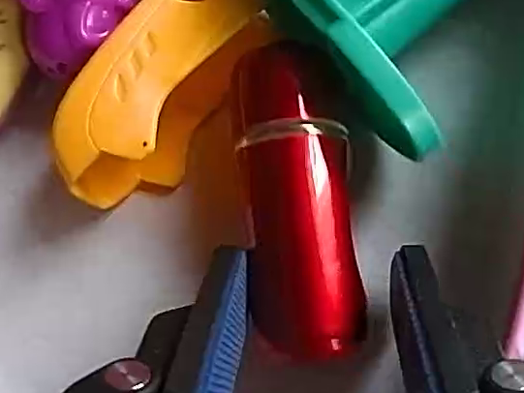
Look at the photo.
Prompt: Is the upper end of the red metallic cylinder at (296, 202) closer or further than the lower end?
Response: Further.

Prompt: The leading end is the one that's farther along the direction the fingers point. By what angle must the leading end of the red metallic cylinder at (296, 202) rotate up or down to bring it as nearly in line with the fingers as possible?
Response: Turn it down by 57 degrees.

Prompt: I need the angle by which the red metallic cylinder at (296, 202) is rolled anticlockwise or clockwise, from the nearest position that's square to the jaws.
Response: Anticlockwise by 9 degrees.

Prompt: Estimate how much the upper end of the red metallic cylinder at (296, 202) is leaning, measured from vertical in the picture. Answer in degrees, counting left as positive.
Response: 7

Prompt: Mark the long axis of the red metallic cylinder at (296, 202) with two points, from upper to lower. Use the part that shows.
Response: (277, 43) and (318, 360)

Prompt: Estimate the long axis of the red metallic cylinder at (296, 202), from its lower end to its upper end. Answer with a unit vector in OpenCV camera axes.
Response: [-0.11, -0.98, 0.17]

